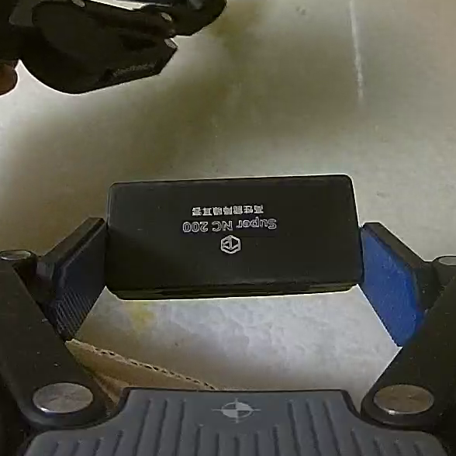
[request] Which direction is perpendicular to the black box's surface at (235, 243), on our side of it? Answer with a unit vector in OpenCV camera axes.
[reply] x=-0.03, y=-0.39, z=-0.92
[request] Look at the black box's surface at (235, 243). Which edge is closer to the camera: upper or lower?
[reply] Lower
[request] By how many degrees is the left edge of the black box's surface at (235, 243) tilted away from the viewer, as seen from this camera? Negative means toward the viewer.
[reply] 1
